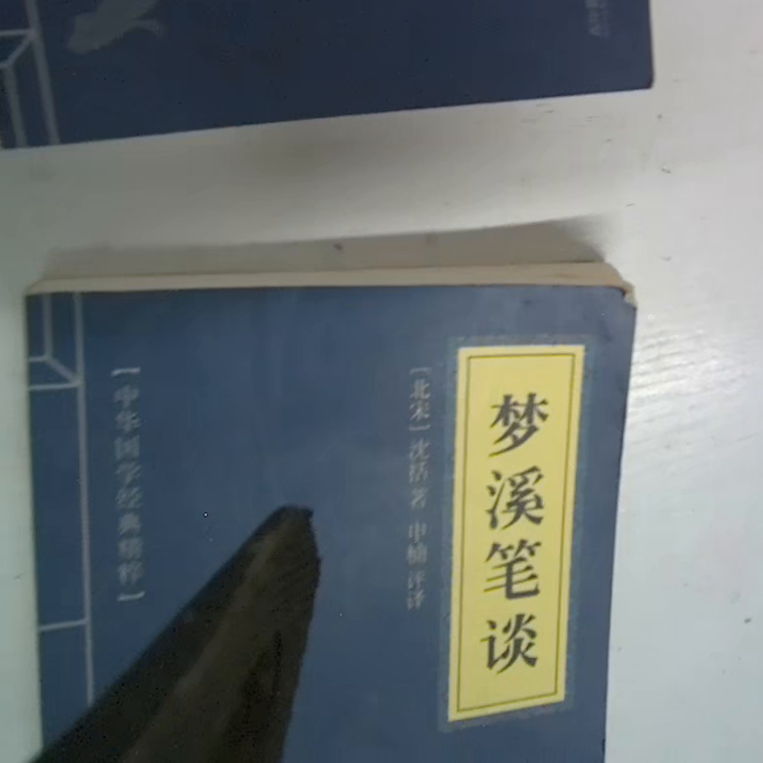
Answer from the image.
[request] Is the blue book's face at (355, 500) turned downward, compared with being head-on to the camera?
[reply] Yes
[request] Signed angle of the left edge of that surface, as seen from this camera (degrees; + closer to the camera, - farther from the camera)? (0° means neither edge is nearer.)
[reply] -2
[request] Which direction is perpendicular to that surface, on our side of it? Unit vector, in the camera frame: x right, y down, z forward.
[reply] x=-0.01, y=0.44, z=-0.90
